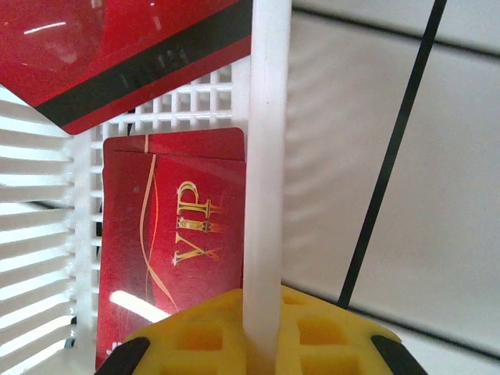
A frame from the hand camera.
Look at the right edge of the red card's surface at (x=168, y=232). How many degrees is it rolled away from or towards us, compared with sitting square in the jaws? Towards us by 13°.
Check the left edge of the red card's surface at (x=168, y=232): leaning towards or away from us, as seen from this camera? Away from us.
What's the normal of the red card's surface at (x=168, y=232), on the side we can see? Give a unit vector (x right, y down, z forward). [-0.24, -0.01, -0.97]
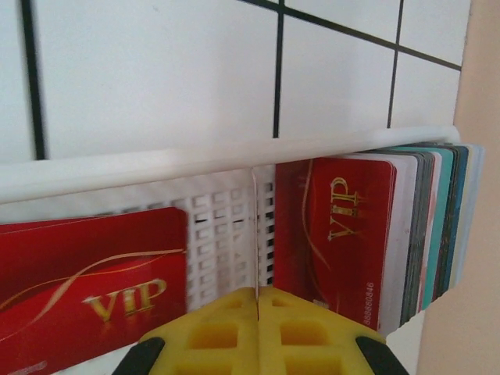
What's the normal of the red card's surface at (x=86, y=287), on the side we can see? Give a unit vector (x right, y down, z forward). [0.58, 0.12, -0.81]
